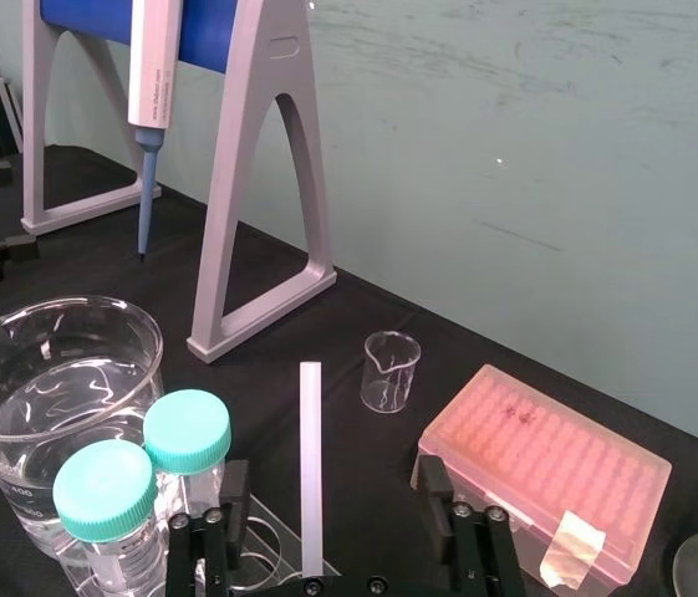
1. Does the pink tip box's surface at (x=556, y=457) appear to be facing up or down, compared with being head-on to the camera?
Up
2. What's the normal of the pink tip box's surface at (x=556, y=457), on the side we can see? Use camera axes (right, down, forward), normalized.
[0.10, -0.78, -0.61]
